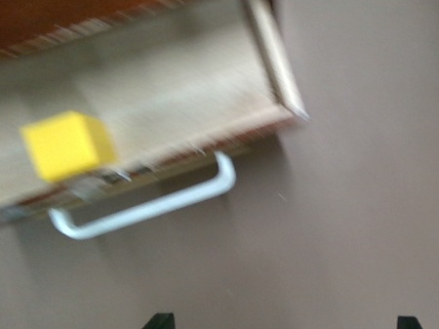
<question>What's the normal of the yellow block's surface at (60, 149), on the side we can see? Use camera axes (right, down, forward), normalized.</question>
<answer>x=-0.13, y=-0.13, z=-0.98</answer>
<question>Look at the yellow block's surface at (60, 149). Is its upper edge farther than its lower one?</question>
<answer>yes</answer>
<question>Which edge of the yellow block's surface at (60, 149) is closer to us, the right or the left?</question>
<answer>the right edge</answer>
